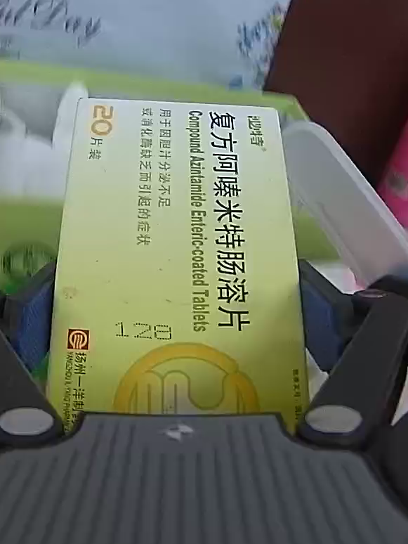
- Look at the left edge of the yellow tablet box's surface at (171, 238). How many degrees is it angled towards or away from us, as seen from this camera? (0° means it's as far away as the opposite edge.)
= 5 degrees towards
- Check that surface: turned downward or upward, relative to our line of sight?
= Up
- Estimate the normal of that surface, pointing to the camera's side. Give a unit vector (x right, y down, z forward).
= [0.14, -0.33, -0.93]
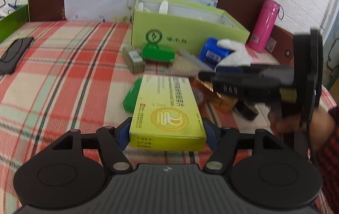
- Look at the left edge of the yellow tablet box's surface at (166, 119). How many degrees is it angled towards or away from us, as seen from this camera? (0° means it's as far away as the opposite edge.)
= 8 degrees towards
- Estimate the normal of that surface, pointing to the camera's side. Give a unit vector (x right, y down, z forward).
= [0.13, -0.60, -0.79]
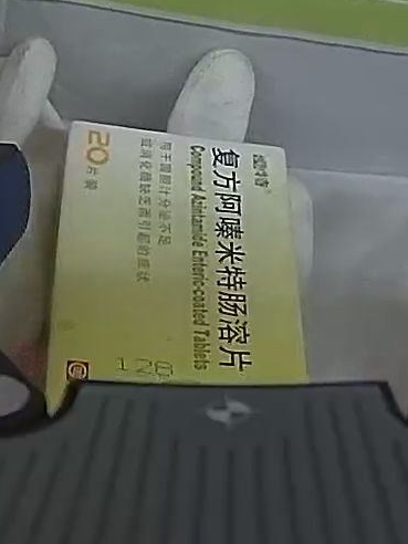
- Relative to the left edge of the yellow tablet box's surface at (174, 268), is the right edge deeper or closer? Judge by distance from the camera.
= Deeper
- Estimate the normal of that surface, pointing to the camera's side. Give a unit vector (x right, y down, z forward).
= [0.23, -0.43, -0.87]
